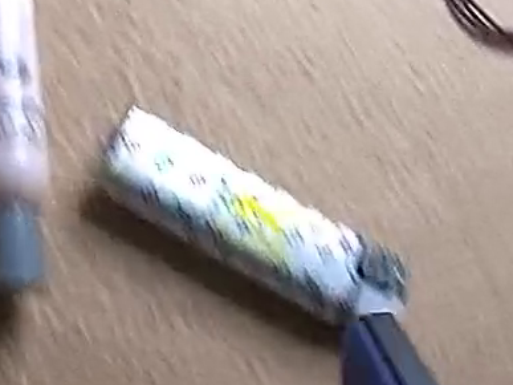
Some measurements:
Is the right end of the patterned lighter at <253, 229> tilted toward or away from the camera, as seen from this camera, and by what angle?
away from the camera by 13°

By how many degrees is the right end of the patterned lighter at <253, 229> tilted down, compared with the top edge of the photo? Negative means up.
30

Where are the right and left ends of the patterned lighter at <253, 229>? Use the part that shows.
<399, 314> and <106, 142>

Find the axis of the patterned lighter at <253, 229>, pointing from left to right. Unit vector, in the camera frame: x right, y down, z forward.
[0.84, 0.50, 0.20]

